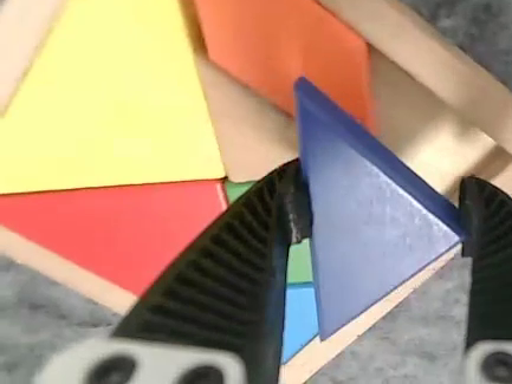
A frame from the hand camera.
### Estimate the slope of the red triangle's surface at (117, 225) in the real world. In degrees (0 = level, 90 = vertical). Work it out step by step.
Normal (right, down, forward): x=-0.20, y=0.64, z=-0.74
Up: x=-0.24, y=0.63, z=-0.74
Result: 2°

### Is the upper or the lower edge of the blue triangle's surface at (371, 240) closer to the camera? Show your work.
Normal (right, down, forward): x=-0.40, y=0.54, z=-0.74
Result: The upper edge

